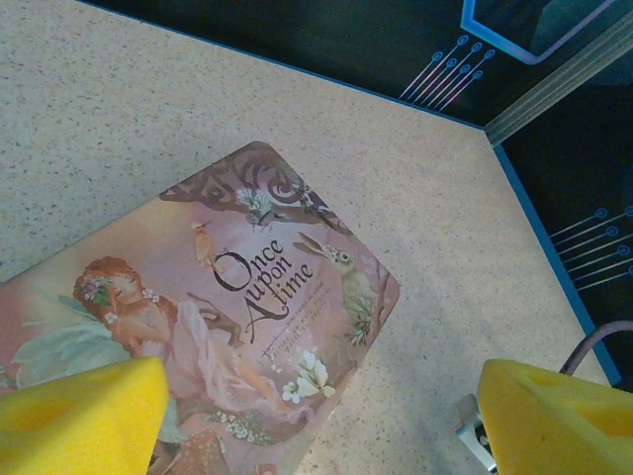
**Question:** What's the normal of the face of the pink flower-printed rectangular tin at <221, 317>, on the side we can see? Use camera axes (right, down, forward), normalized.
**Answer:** [0.51, -0.45, -0.73]

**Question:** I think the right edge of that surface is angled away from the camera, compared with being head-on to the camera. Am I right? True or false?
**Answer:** true

